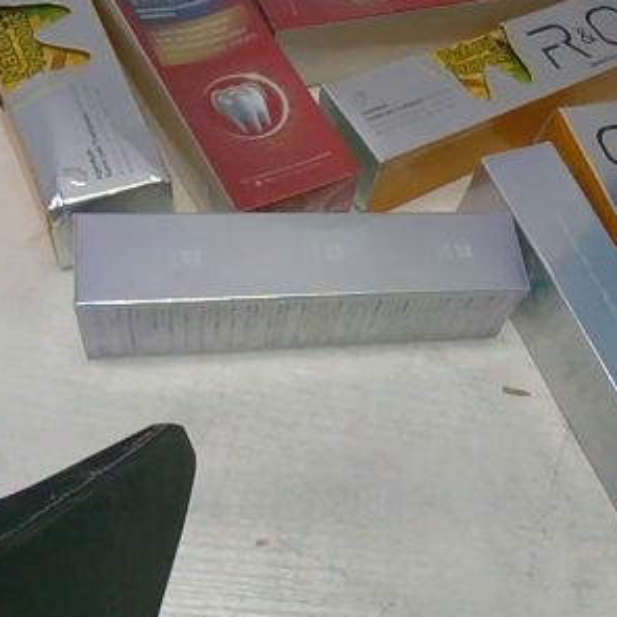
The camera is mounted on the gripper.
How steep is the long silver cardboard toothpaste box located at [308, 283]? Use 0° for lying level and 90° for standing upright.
0 deg
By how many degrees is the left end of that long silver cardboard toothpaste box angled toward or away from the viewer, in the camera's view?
11 deg toward
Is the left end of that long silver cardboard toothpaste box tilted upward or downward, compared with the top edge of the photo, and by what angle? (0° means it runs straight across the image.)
2 deg down
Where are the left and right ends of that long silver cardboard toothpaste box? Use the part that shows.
[74, 290] and [526, 276]
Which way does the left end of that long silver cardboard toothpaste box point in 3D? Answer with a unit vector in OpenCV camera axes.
(-0.98, 0.04, -0.17)
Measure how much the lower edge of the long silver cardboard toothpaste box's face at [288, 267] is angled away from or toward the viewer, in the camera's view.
30 deg toward
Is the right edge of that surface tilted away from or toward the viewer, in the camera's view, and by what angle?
7 deg away
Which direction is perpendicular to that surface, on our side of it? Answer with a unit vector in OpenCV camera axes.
(0.12, -0.46, -0.88)
